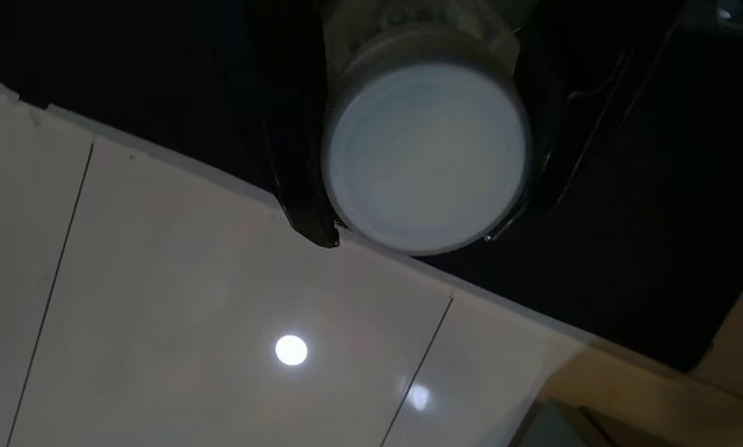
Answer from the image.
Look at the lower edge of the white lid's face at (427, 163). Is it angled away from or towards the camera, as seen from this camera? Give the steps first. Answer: Normal (right, down, forward): (0.01, 0.49, -0.87)
Result: Away
